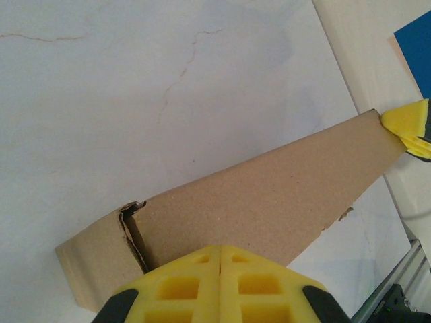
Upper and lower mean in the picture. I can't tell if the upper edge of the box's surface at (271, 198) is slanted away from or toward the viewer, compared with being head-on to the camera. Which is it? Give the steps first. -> Normal (right, down, forward): [0.49, -0.43, -0.76]
Result: away from the viewer
